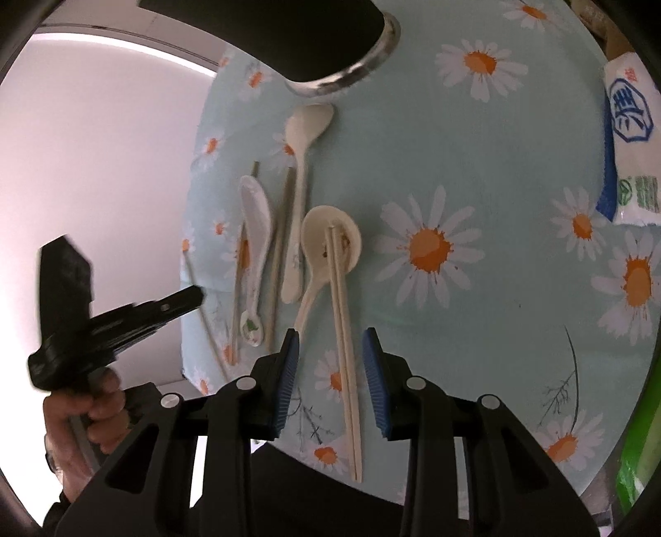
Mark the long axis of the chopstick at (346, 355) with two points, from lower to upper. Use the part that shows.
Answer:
(358, 482) and (331, 224)
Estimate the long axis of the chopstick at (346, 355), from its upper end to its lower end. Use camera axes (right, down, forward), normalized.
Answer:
[0.11, 0.99, -0.01]
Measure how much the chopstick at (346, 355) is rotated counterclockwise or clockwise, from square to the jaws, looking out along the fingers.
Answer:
counterclockwise by 7°
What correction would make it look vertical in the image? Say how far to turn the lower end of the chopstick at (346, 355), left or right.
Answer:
turn it left by 6°
